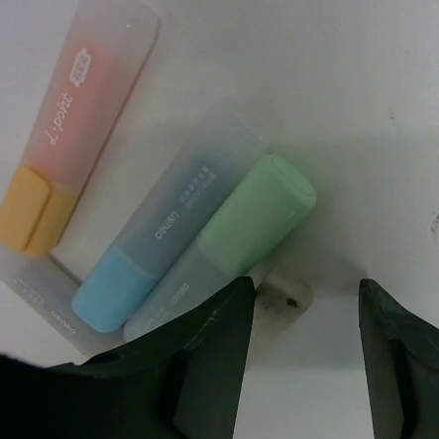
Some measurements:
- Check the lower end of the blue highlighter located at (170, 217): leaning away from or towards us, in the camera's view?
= Away from us.
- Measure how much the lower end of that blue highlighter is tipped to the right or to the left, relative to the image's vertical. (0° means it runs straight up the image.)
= 36° to the left.
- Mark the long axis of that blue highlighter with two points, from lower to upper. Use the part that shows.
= (89, 326) and (244, 117)
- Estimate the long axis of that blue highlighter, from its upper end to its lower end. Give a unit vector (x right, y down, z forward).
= x=-0.55, y=0.69, z=0.48
